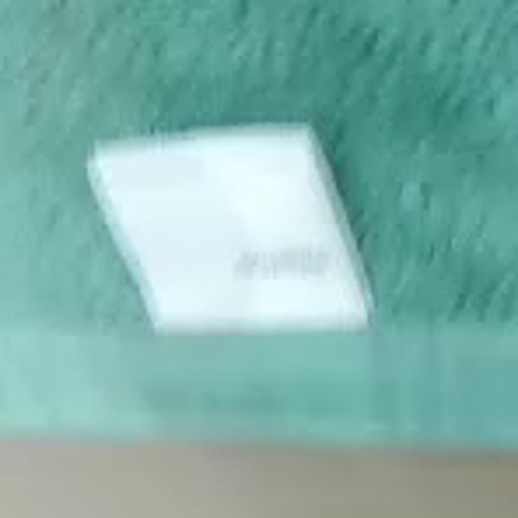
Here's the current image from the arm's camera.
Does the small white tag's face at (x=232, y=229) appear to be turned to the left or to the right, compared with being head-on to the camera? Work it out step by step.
Normal (right, down, forward): [-0.32, 0.34, -0.88]
Result: to the left
